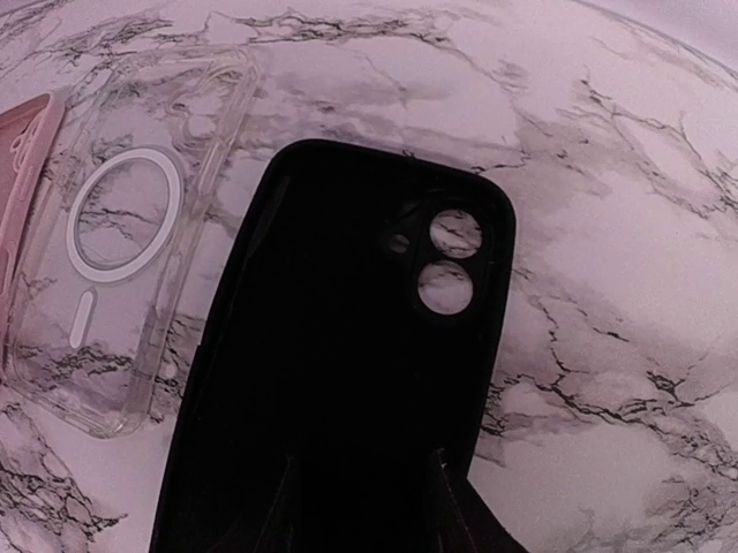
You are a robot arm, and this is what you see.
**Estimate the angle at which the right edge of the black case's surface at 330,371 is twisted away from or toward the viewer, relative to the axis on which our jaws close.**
toward by 2 deg

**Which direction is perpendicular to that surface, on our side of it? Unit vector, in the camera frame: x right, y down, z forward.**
x=-0.02, y=-0.29, z=-0.96

